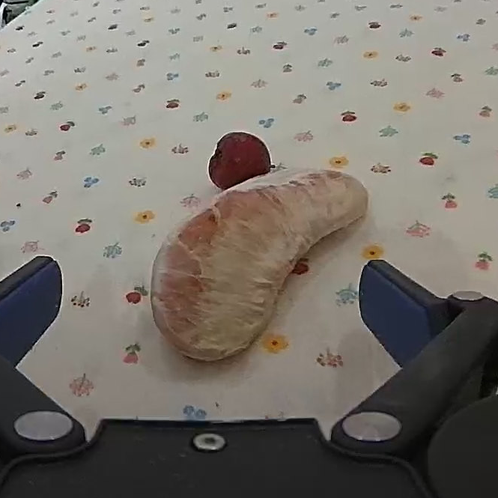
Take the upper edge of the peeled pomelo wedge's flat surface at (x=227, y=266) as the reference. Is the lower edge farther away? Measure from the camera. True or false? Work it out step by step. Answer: Normal (right, down, forward): x=0.10, y=-0.44, z=-0.89
Result: false
